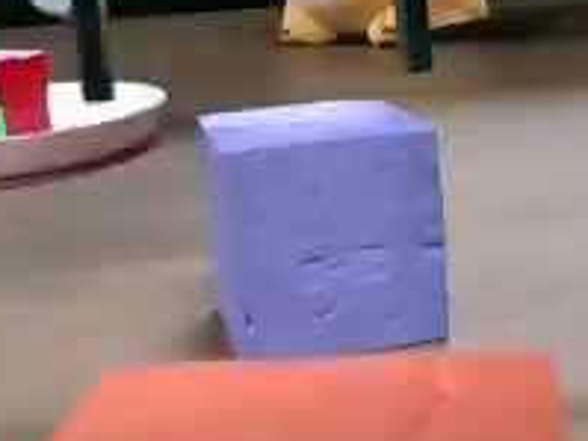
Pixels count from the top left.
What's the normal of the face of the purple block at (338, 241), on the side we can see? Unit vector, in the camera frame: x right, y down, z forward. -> [0.17, 0.27, -0.95]
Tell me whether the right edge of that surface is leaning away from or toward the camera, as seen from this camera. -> Away.
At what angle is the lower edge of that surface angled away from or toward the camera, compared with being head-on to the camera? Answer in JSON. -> {"direction": "away", "degrees": 17}
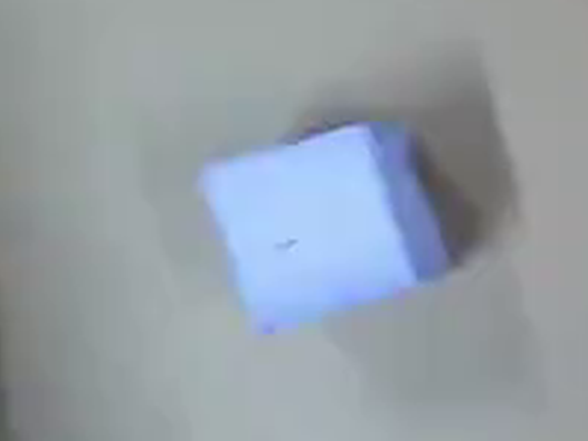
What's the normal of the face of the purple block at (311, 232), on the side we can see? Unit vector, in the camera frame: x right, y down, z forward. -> [-0.31, 0.06, -0.95]
